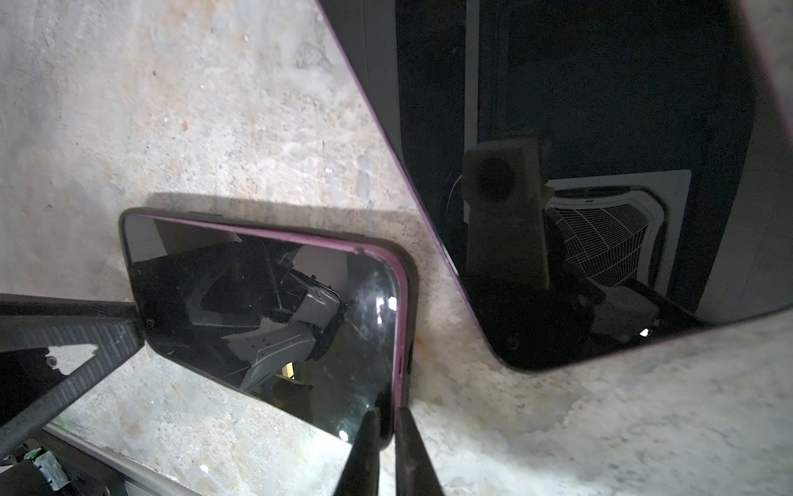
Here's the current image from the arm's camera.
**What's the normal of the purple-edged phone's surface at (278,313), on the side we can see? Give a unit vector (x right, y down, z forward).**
x=-0.33, y=0.16, z=-0.93

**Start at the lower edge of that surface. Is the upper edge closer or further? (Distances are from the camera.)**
closer

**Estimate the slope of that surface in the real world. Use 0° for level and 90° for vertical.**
1 degree

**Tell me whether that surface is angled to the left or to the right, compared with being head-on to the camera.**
left

